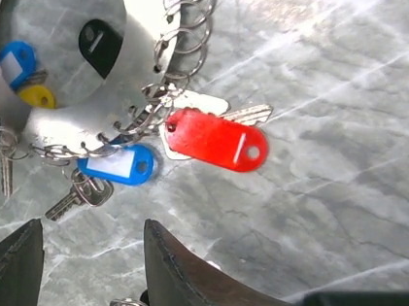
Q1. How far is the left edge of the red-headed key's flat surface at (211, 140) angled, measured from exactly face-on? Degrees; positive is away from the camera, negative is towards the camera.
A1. 11

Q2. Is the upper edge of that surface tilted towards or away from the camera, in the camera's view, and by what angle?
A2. 0°

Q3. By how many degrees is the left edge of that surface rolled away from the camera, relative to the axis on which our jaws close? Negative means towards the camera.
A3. 26

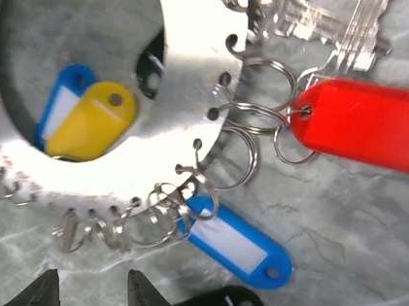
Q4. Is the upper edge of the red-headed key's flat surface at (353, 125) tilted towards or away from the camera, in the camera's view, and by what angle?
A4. 3° towards the camera

